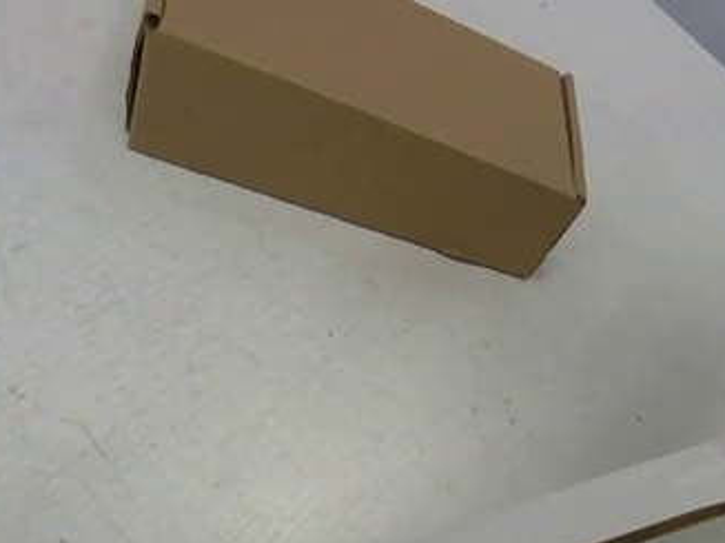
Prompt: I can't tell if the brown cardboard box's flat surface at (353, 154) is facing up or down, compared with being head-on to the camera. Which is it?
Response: Down

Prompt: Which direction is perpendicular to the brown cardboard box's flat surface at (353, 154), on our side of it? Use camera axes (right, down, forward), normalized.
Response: [-0.02, 0.67, -0.74]

